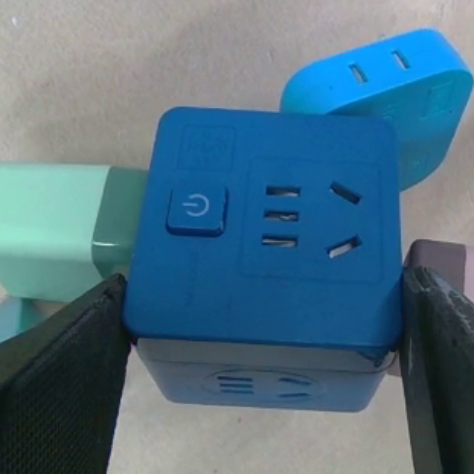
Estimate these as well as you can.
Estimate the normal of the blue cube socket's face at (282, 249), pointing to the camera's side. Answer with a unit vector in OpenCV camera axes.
x=-0.03, y=-0.41, z=-0.91
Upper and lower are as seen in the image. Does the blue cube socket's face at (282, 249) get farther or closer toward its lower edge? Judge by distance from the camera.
closer
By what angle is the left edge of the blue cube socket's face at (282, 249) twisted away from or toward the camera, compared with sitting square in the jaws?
toward by 3 deg
